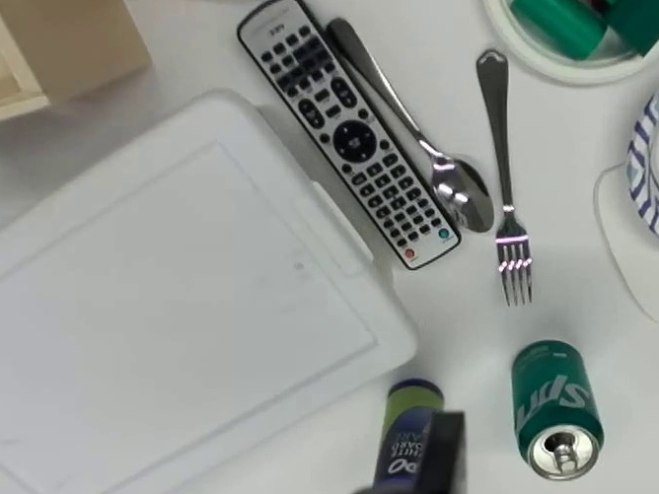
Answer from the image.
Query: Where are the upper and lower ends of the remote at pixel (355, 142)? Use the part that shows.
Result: (258, 7) and (438, 259)
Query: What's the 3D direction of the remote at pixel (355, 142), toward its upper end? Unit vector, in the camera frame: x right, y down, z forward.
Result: x=-0.59, y=-0.77, z=-0.24
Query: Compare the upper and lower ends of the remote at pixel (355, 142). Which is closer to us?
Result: upper
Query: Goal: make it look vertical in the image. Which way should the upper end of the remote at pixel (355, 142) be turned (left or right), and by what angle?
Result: turn it right by 36°
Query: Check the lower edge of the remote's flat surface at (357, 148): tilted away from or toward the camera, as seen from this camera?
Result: away
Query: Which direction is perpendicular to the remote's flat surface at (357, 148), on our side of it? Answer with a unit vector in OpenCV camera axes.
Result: x=-0.15, y=0.39, z=-0.91
